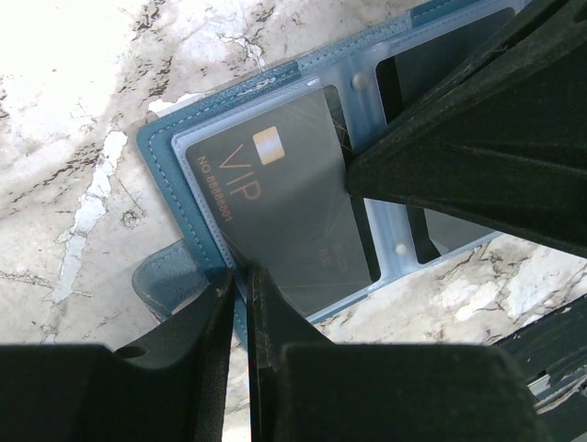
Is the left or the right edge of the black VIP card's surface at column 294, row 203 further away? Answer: The right edge
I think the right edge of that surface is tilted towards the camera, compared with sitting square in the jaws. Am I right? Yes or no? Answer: No
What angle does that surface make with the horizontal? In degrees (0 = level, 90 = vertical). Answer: 1°
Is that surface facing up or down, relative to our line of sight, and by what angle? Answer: Down by 18°
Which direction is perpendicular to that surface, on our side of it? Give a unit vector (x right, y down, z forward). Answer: x=0.35, y=0.33, z=-0.88
